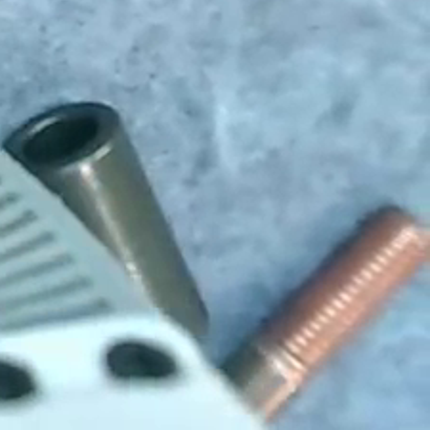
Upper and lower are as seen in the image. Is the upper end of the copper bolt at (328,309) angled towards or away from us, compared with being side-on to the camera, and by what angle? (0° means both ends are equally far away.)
away by 1 deg

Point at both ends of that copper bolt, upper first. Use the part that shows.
(413,217) and (244,399)

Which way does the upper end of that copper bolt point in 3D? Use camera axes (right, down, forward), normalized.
(0.66, -0.75, 0.01)

